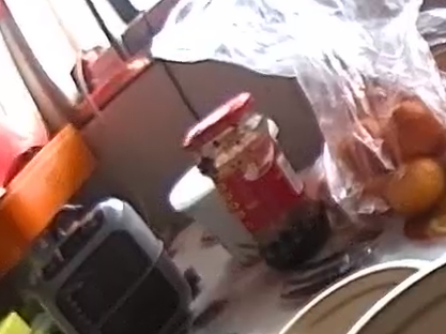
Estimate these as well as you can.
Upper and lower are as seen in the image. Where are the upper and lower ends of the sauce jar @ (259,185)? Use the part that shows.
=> (216,109) and (306,260)
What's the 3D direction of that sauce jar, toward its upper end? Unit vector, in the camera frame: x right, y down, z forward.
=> [-0.55, -0.82, -0.18]
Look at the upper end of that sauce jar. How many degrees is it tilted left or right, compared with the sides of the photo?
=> Left by 31°.
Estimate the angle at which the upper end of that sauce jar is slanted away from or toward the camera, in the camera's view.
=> Toward by 14°.
